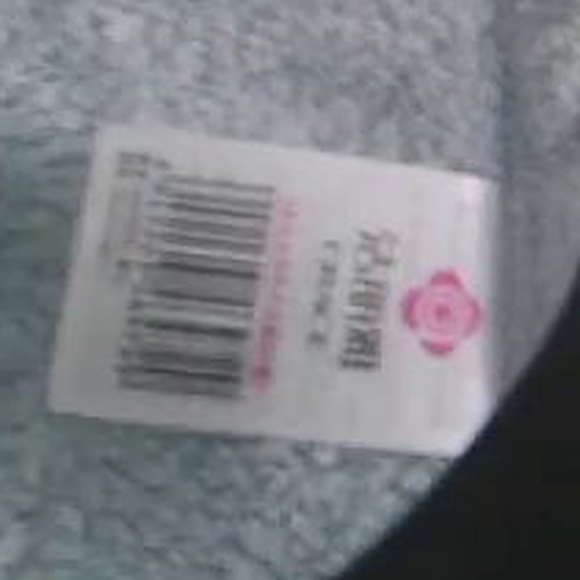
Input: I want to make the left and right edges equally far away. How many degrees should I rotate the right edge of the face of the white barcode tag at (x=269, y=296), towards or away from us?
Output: turn it 17 degrees away from us
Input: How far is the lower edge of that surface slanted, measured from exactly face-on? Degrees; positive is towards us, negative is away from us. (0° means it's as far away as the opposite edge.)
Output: 5
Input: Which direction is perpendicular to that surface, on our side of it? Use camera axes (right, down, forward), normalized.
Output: [-0.29, -0.09, -0.95]
